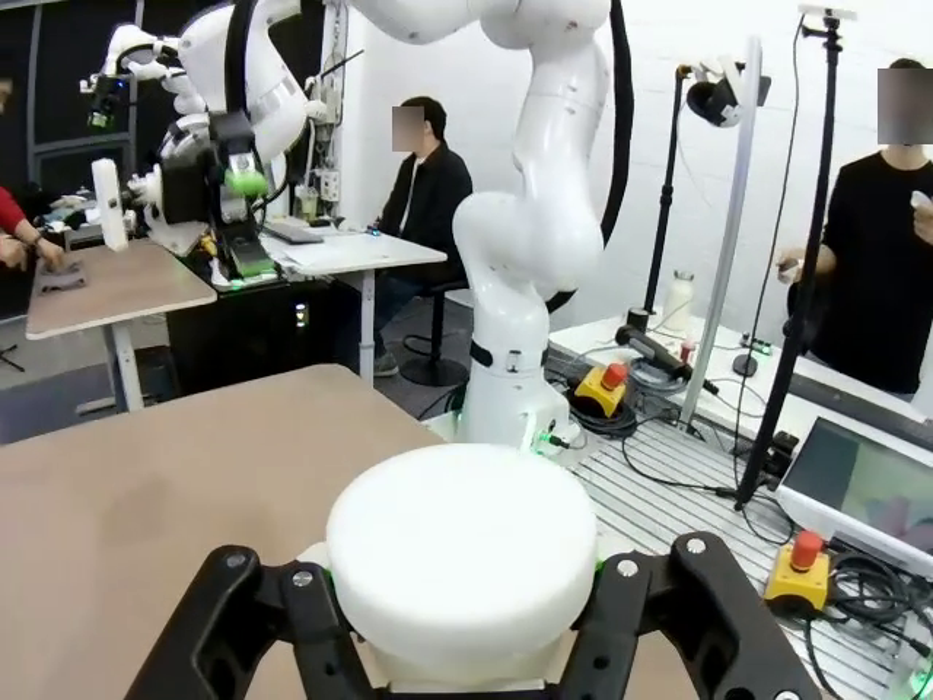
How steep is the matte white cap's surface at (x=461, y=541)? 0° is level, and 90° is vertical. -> 9°
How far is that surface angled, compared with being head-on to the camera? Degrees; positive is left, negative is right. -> 7
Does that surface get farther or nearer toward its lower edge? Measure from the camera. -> nearer
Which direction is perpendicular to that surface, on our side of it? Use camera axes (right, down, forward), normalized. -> (-0.08, -0.90, -0.43)
